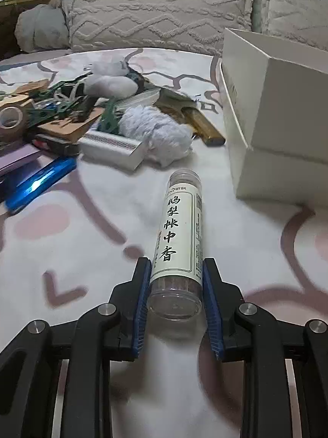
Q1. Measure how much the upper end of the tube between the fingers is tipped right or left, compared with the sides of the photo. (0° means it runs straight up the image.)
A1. Right by 6 degrees.

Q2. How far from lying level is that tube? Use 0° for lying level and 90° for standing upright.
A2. 7 degrees.

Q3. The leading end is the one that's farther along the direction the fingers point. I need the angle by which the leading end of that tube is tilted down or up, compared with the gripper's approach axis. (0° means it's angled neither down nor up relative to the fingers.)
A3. Up by 22 degrees.

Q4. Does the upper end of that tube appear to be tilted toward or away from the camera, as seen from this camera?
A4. Away from the camera.

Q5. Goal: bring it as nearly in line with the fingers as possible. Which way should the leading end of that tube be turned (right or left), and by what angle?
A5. Turn it left by 5 degrees.

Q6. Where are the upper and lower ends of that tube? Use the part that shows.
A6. <187, 169> and <171, 319>

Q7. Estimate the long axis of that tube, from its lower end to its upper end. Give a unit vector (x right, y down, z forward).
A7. x=0.13, y=-0.65, z=0.75

